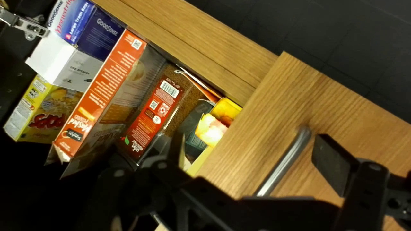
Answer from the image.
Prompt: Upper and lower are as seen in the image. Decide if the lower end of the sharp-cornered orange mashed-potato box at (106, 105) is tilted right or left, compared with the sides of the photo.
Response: Left.

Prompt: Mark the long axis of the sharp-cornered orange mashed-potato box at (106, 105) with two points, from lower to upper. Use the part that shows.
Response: (60, 175) and (147, 43)

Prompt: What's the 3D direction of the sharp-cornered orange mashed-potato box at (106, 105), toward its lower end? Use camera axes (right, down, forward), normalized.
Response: [-0.56, 0.83, 0.04]

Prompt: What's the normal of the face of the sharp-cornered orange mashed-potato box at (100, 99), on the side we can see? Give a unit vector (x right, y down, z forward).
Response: [-0.17, -0.07, -0.98]

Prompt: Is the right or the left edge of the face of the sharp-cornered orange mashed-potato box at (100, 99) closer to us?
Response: Right.

